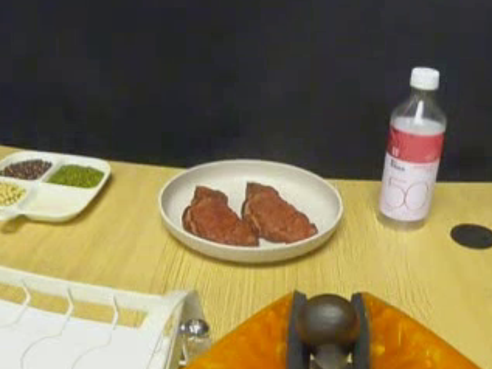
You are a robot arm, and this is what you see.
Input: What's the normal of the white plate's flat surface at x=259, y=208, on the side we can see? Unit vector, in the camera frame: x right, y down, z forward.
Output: x=0.01, y=-0.86, z=-0.52
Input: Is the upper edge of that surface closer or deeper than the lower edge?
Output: Deeper
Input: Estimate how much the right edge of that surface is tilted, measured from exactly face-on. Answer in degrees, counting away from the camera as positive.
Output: 2
